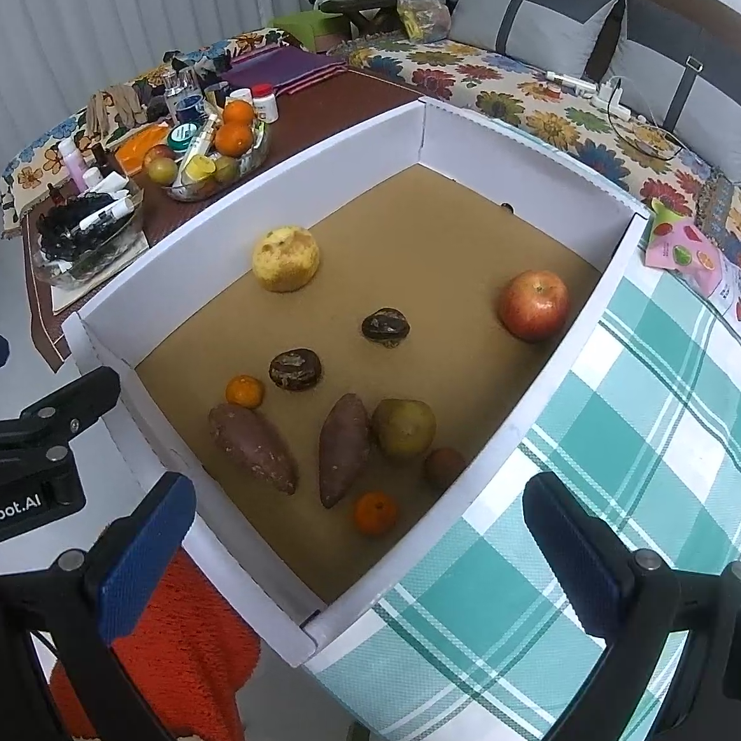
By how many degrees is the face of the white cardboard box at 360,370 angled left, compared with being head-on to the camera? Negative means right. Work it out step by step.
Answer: Normal (right, down, forward): x=-0.01, y=-0.45, z=-0.89
Result: 2
